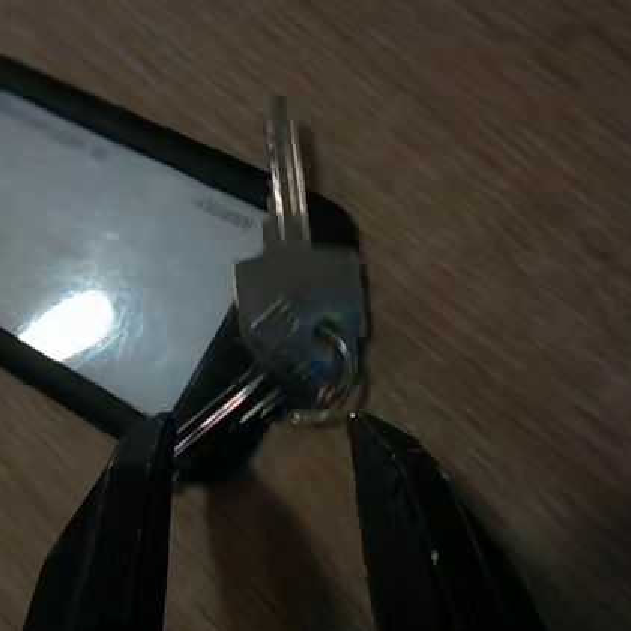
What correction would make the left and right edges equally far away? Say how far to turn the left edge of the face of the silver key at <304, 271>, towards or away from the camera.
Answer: Turn it away from the camera by 2 deg
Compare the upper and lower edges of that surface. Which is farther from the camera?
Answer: The upper edge
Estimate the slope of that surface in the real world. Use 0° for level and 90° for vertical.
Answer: 8 deg
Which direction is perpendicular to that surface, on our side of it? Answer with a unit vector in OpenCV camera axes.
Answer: x=0.05, y=-0.27, z=-0.96
